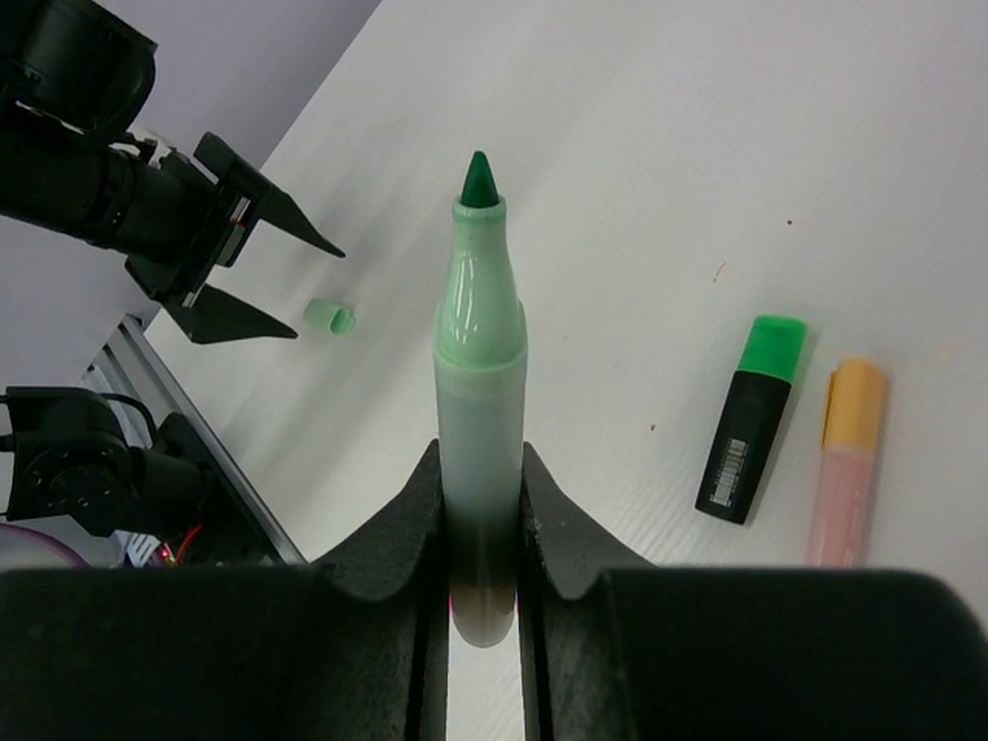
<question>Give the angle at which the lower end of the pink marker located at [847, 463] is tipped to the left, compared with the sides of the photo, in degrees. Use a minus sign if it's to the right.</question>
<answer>8</answer>
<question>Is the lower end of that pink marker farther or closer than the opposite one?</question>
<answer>Closer.</answer>
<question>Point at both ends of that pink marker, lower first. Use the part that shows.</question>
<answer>[833, 569] and [861, 359]</answer>
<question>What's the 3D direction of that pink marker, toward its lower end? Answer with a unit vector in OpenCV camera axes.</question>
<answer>(-0.26, 0.94, -0.22)</answer>
